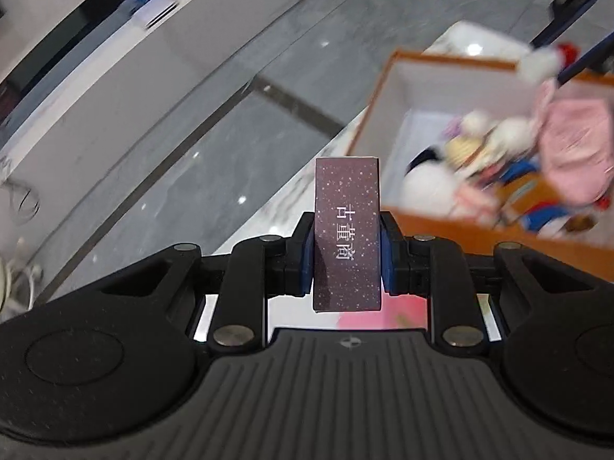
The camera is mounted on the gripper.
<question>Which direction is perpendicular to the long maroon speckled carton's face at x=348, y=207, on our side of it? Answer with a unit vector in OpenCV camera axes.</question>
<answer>(-0.09, -0.18, -0.98)</answer>
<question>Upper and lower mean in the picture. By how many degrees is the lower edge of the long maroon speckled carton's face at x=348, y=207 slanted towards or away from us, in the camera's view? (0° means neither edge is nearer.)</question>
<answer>14° towards</answer>
